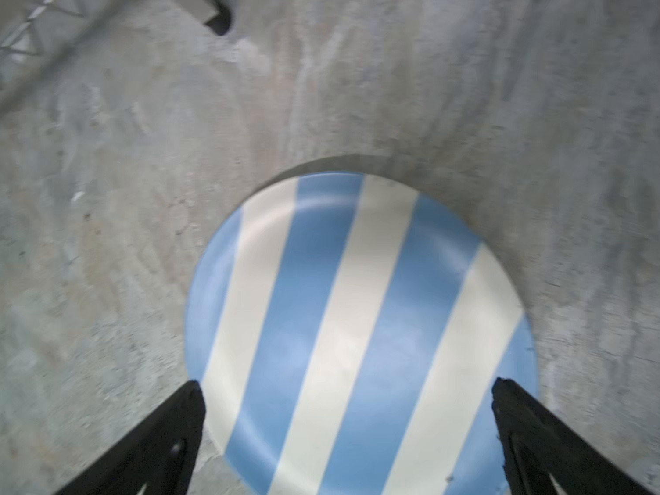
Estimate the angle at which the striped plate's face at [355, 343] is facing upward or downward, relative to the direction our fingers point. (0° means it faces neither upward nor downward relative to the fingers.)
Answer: 21 degrees up
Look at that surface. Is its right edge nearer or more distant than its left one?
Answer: nearer
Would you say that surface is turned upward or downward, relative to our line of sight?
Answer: down
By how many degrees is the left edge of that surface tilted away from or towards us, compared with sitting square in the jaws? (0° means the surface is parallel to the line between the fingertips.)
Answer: 15 degrees away
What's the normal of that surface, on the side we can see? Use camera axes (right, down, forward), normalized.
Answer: (-0.30, 0.15, -0.94)
